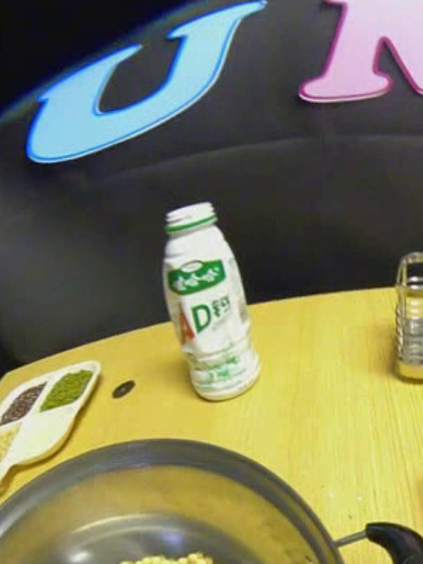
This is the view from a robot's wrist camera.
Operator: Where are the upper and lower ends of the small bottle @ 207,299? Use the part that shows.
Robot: 189,205 and 235,395
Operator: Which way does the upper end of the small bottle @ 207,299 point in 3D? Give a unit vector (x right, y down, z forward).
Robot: x=-0.25, y=-0.94, z=-0.21
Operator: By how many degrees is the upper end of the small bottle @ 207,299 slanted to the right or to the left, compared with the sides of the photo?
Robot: To the left by 14°
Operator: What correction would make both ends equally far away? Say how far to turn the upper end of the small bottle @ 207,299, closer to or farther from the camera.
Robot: Turn it farther from the camera by 15°
